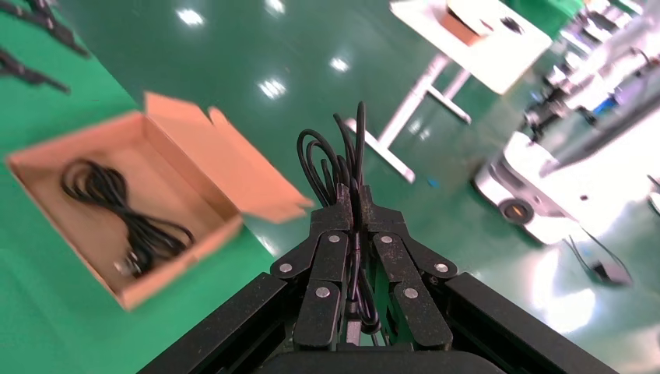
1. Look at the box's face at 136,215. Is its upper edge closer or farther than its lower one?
farther
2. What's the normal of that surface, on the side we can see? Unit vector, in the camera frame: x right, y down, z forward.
(0.39, -0.58, -0.72)
